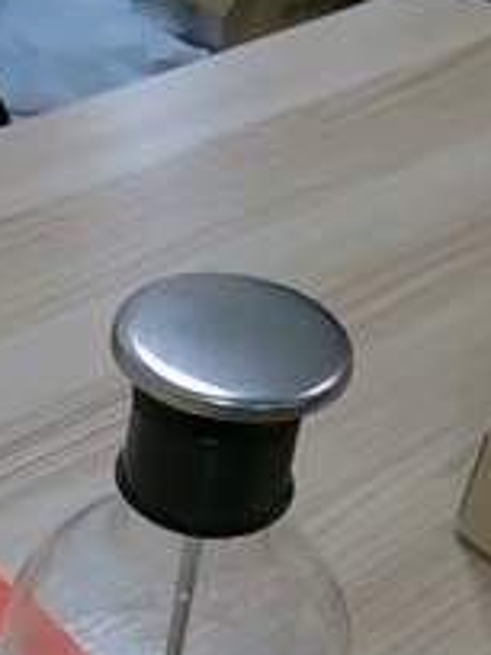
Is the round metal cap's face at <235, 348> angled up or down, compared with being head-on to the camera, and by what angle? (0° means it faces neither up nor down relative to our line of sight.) Up by 55°
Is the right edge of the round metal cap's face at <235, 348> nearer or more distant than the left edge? More distant
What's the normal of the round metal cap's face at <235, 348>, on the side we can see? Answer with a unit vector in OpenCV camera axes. (0.16, -0.82, -0.55)
